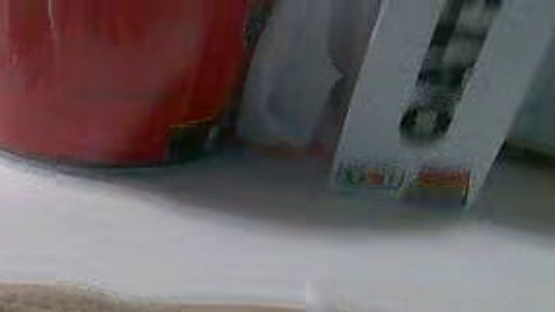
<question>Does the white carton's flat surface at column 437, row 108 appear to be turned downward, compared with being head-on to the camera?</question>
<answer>Yes.</answer>
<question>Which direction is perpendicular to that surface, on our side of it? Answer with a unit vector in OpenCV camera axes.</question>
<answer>[-0.18, 0.36, -0.92]</answer>
